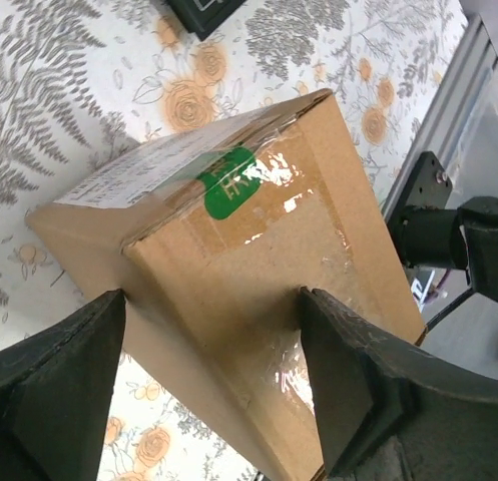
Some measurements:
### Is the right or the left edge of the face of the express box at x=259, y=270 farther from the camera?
right

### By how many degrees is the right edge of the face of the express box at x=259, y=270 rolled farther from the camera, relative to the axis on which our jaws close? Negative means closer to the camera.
32

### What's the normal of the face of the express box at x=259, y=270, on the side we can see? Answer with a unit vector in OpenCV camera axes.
x=0.59, y=0.05, z=-0.81

